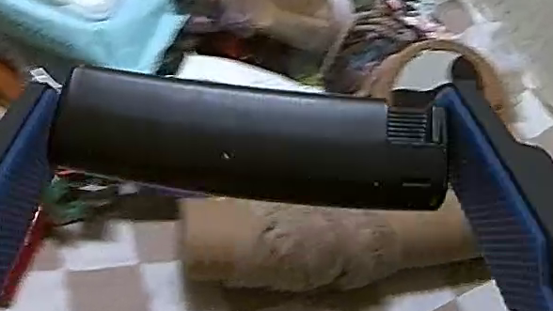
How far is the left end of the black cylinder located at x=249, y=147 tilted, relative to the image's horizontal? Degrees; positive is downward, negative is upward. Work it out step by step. Ends: left x=54, y=110; right x=447, y=168
Result: -8
